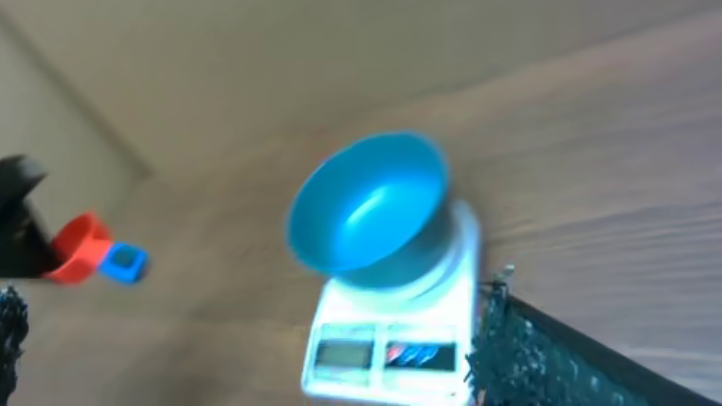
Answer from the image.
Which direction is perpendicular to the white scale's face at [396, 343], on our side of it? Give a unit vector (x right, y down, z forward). (-0.49, -0.55, -0.68)
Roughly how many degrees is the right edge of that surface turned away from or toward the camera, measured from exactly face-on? Toward the camera by 28°.
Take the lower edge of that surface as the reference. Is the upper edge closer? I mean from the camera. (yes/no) No.
